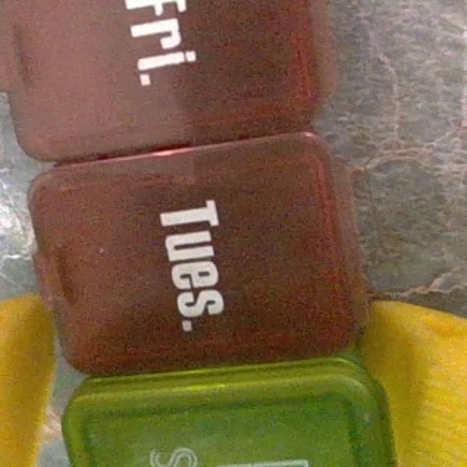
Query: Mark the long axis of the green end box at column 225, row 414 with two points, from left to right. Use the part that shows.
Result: column 63, row 422 and column 386, row 405
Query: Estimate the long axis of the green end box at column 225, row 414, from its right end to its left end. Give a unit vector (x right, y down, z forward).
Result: (-0.99, 0.08, 0.08)
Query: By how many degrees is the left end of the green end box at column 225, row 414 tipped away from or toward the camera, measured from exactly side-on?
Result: 7° away.
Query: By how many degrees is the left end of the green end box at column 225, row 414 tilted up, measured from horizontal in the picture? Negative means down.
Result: -3
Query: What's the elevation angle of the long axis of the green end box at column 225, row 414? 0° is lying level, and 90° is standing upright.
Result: 3°.
